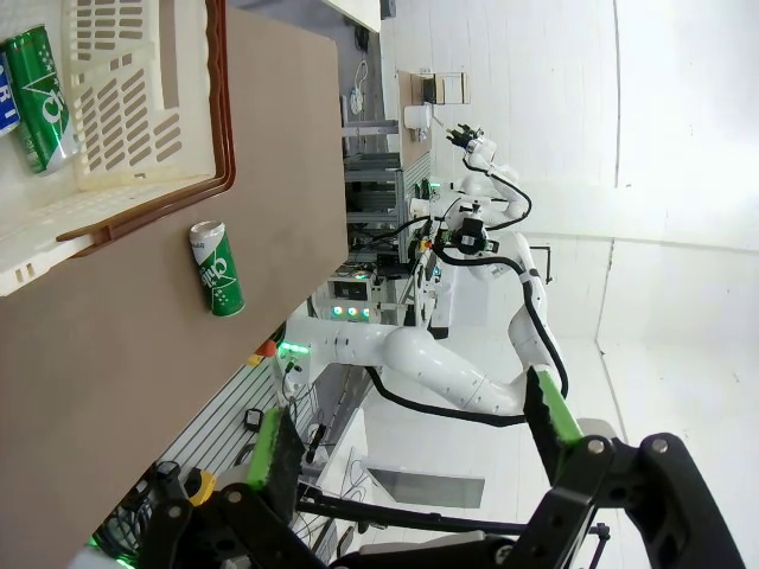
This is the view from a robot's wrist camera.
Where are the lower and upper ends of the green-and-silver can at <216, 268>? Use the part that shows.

<229, 315> and <204, 221>

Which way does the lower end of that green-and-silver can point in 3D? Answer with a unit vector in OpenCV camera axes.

[0.08, 0.87, 0.49]

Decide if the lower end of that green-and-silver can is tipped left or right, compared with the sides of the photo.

right

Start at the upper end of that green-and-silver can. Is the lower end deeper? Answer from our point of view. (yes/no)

yes

